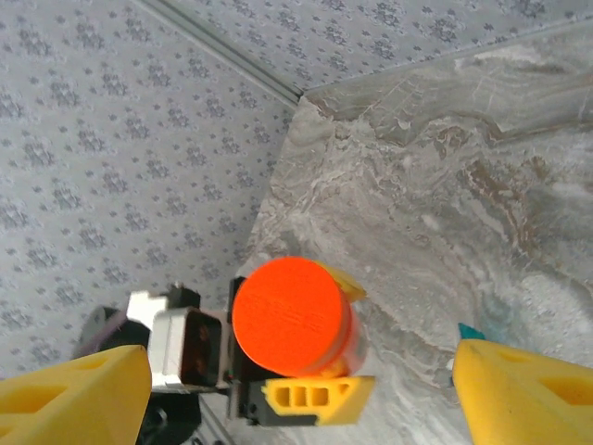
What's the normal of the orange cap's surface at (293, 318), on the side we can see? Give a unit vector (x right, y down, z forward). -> [-0.23, -0.39, -0.89]
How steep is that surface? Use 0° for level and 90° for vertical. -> 35 deg
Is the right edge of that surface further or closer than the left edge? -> closer
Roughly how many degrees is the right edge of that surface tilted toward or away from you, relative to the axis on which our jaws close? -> toward by 12 deg
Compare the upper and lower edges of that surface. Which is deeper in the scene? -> upper
